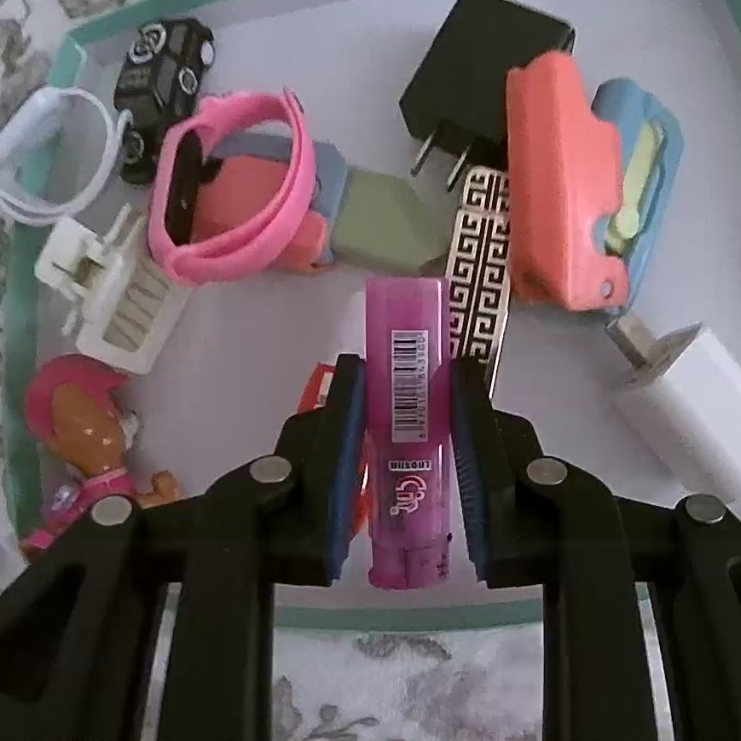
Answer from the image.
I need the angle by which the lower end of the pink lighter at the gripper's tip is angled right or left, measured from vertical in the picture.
0 degrees.

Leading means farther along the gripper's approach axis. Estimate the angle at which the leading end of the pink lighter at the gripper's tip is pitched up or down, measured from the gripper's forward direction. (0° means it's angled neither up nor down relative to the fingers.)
Up by 62 degrees.

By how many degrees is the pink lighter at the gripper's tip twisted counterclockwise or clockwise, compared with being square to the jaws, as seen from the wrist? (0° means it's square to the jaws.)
0 degrees.

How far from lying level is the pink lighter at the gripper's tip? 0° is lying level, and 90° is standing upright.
4 degrees.

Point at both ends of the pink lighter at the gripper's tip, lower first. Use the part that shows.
x=409, y=588 and x=408, y=277

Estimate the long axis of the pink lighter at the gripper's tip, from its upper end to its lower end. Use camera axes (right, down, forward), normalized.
(0.00, 1.00, 0.02)

